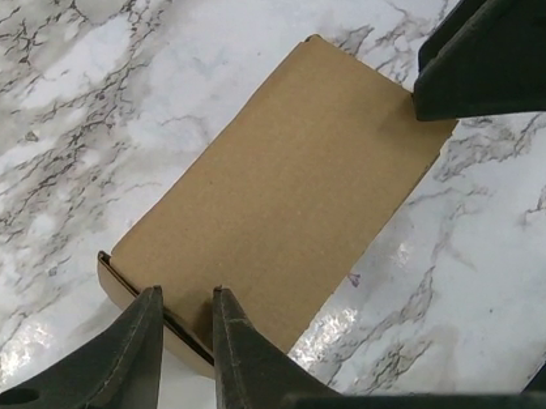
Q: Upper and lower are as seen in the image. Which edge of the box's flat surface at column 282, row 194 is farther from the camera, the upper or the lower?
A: The upper edge
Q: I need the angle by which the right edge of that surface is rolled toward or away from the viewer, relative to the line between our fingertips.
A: 4 degrees away from the viewer
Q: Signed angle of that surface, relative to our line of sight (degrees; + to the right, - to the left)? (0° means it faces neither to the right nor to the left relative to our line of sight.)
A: 12
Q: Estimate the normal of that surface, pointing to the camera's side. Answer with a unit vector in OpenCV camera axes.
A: (0.18, -0.30, -0.94)
